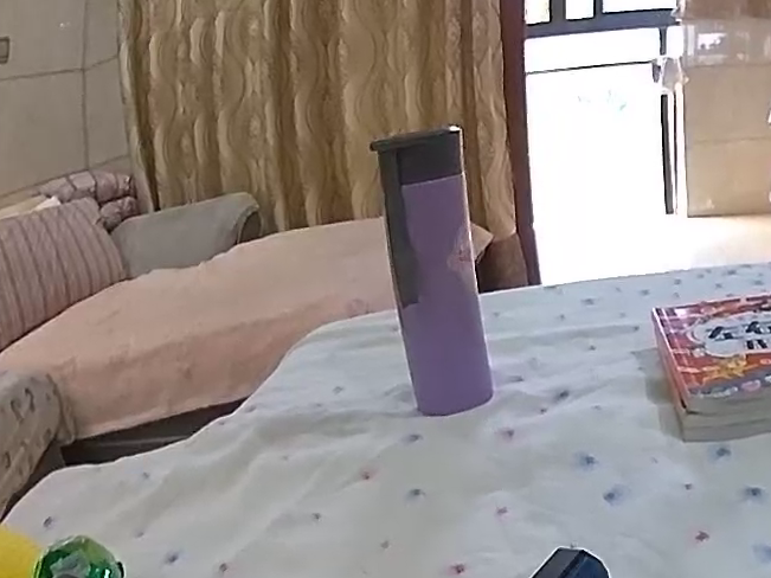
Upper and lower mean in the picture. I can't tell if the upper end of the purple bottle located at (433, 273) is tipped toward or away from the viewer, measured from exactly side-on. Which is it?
Toward the viewer.

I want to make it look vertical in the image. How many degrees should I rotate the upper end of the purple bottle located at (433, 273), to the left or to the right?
Turn it to the right by 8°.

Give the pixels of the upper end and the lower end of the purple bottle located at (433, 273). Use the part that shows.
(419, 131) and (457, 414)

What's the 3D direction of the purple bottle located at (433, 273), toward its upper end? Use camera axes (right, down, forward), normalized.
(-0.18, -0.95, -0.24)

